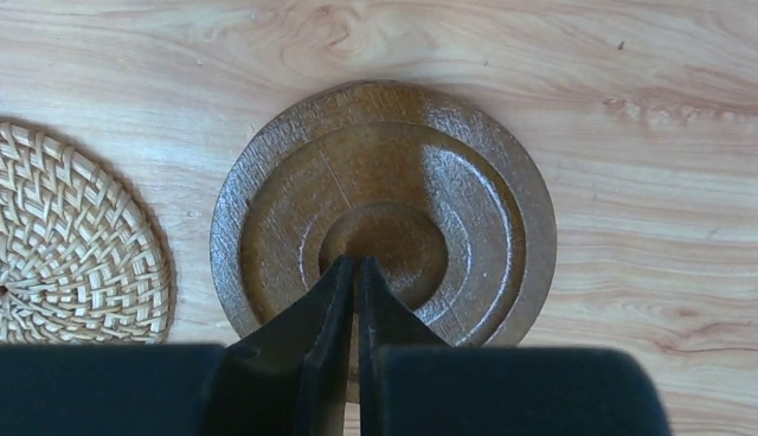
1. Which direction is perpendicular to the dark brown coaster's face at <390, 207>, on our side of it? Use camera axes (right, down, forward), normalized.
[0.00, 0.31, -0.95]
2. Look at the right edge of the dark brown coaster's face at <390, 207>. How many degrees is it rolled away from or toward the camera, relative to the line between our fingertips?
0°
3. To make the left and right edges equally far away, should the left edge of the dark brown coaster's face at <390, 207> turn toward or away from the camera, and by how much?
Turn it away from the camera by 2°
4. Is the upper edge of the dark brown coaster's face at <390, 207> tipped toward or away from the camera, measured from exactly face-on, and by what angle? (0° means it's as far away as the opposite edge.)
Toward the camera by 17°
